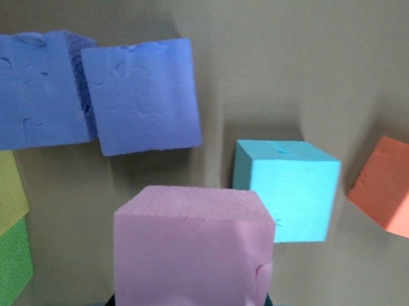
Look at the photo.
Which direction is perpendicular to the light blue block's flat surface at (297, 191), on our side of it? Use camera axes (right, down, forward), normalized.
[0.07, 0.27, -0.96]
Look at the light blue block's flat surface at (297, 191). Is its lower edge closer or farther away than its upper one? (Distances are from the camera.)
farther away
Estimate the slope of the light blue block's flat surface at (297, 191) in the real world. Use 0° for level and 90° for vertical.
0°
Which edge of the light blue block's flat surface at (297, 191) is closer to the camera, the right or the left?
left
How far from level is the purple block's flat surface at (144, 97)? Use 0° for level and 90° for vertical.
2°
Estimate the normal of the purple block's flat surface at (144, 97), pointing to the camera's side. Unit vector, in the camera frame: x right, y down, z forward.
[0.08, 0.22, -0.97]
